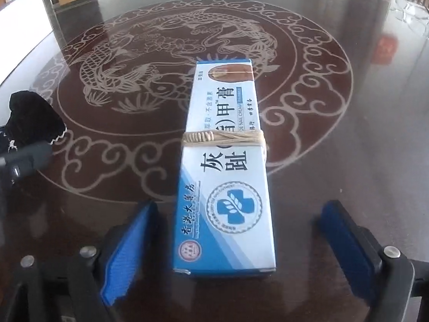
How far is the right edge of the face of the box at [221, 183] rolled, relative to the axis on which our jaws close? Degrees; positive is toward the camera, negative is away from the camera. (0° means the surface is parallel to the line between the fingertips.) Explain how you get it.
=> Normal (right, down, forward): x=-0.07, y=-0.55, z=-0.83
Line between the fingertips: x=1.00, y=0.01, z=-0.09
Result: 0
